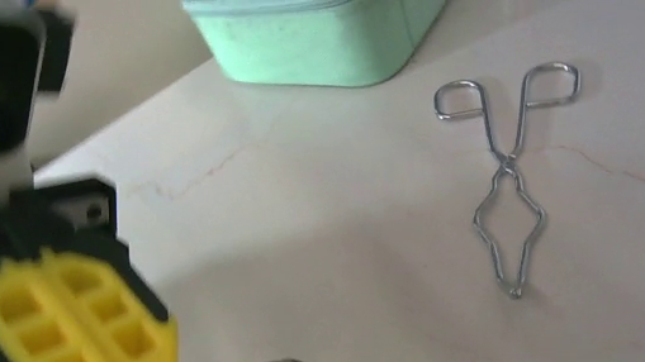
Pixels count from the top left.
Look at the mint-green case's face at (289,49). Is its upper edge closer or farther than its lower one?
Closer.
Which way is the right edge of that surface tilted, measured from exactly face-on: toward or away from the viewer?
Toward.
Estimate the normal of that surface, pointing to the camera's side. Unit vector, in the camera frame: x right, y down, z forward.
x=-0.49, y=0.70, z=-0.51
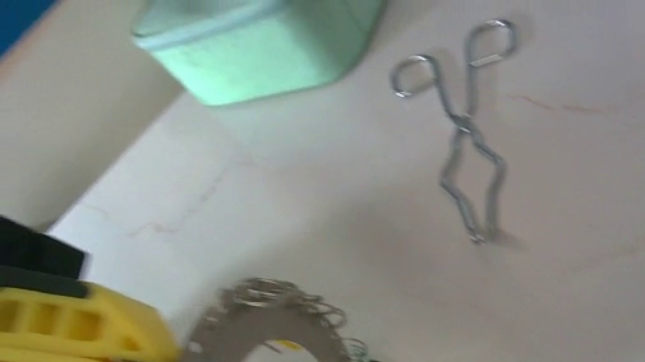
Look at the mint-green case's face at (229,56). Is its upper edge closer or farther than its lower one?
Closer.
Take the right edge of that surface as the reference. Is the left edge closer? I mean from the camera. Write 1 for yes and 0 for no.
0
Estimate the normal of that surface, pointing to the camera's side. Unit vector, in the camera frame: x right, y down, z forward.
x=-0.35, y=0.80, z=-0.49
